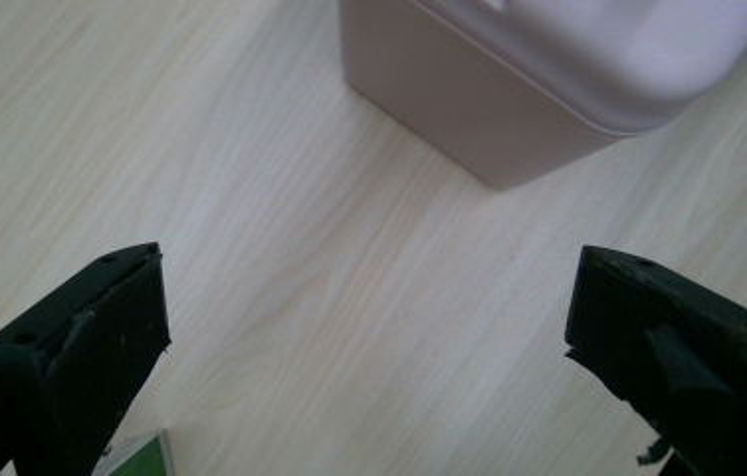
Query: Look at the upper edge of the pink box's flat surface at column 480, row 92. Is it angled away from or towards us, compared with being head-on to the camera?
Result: Towards
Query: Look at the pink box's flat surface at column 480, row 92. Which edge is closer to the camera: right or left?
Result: Right
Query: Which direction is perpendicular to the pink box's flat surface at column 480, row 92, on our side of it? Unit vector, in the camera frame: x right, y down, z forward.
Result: (-0.60, 0.80, -0.06)
